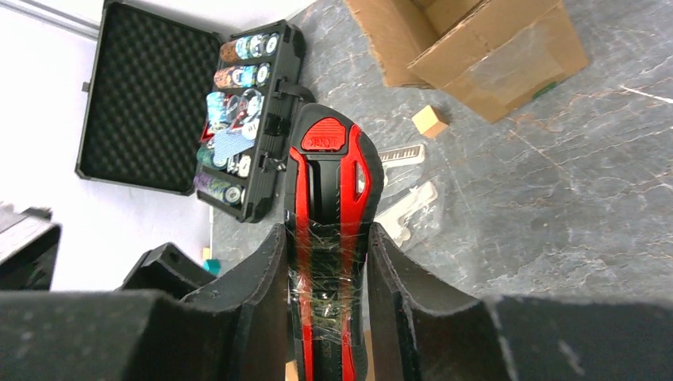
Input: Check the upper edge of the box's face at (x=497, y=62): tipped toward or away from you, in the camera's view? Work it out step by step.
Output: Normal (right, down, forward): x=0.28, y=0.89, z=-0.37
Result: Toward me
